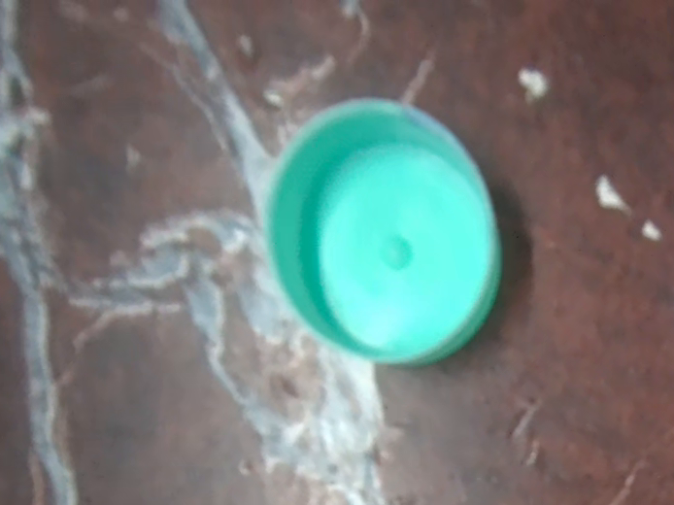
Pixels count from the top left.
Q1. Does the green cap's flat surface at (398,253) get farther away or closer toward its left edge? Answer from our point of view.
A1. farther away

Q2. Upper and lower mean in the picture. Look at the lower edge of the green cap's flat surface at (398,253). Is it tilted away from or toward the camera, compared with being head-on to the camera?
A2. toward

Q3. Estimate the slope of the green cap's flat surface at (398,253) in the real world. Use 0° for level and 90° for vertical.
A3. 4°

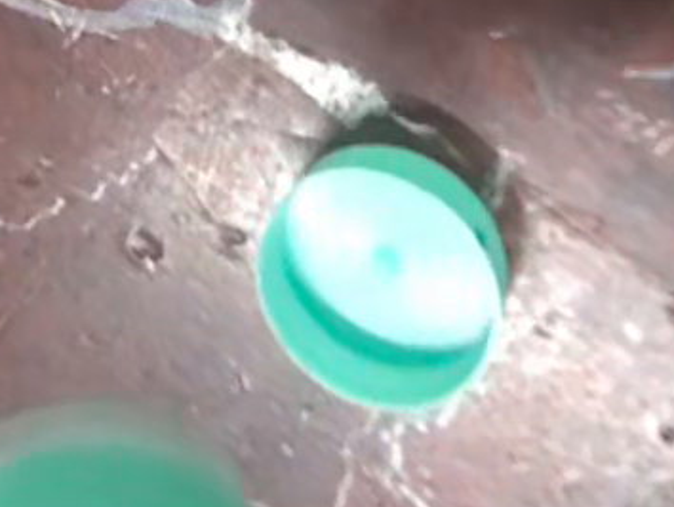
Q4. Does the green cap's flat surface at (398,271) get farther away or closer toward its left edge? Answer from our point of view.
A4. farther away

